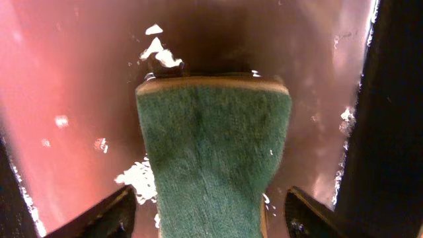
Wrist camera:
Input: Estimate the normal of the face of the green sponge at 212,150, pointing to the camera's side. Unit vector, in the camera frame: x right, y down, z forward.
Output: x=0.00, y=0.26, z=-0.96
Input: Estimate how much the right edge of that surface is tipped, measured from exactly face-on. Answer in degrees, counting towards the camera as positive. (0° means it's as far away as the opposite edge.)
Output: 0
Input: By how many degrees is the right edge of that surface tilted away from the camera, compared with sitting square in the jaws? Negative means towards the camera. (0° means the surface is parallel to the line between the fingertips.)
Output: 0
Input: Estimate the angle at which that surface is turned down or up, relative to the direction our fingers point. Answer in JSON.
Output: {"direction": "up", "degrees": 9}
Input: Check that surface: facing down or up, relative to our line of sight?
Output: Down
